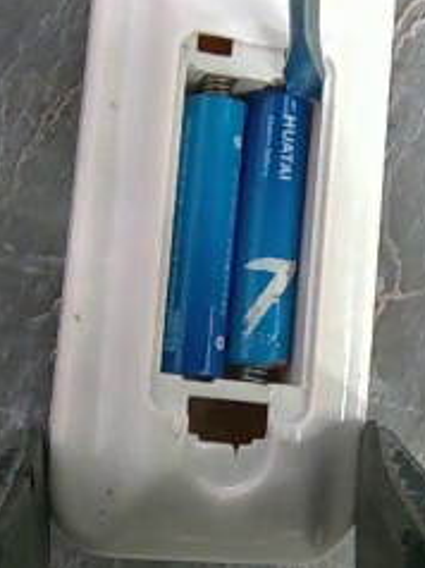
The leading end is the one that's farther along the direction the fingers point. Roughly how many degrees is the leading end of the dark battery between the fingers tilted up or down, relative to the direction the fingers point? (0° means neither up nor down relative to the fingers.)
up by 37 degrees
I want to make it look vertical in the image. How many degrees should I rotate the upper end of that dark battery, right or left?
turn it left by 5 degrees
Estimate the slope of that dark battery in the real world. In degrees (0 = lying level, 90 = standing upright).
1 degree
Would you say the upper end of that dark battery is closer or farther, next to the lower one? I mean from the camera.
farther
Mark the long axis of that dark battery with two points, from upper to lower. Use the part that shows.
(218, 77) and (191, 378)
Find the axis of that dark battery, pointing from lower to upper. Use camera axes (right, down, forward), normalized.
(0.09, -0.99, 0.11)
